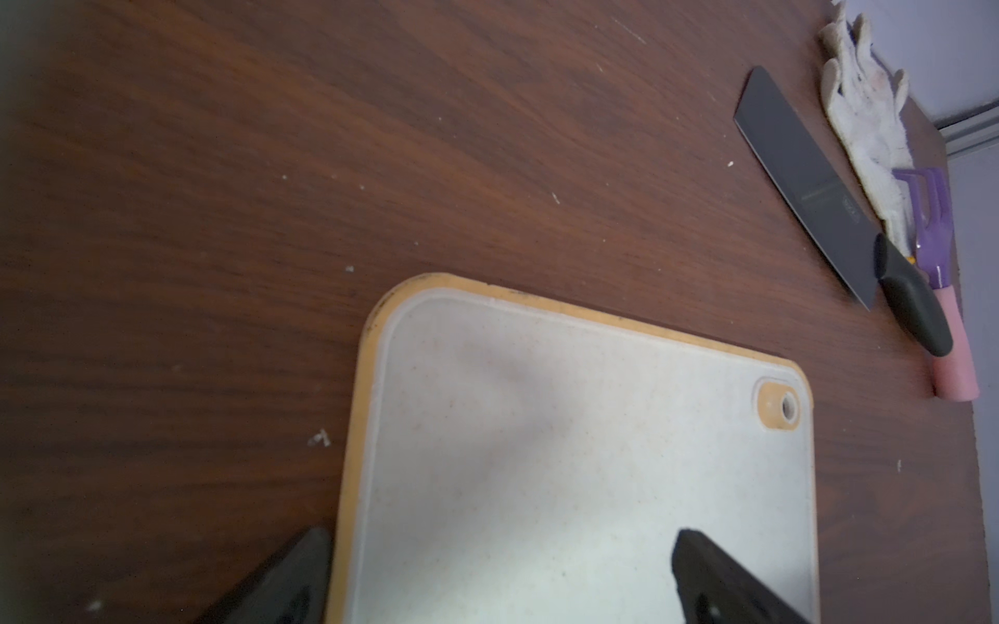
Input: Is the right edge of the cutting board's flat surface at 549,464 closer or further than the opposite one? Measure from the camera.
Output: Further.
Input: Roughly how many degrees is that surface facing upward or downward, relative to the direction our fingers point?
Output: 34 deg up.
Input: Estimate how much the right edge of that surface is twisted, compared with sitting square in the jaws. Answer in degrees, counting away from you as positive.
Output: 26
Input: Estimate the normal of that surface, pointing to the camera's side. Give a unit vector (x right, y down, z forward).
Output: (0.44, -0.16, -0.88)
